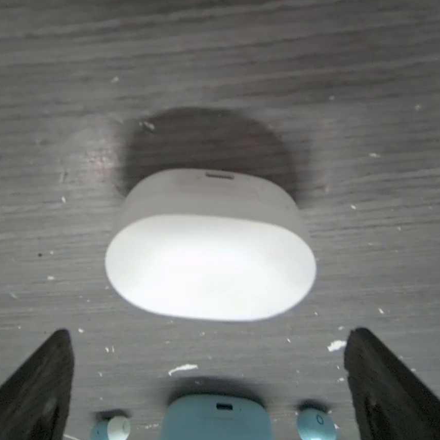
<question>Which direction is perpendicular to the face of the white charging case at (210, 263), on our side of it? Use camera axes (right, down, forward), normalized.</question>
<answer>[0.01, 0.68, -0.73]</answer>
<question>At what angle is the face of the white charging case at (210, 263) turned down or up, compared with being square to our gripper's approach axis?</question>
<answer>Down by 5 degrees.</answer>
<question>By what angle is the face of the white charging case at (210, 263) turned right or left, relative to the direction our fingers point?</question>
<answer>Left by 1 degree.</answer>
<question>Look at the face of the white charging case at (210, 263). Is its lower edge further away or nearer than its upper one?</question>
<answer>Further away.</answer>
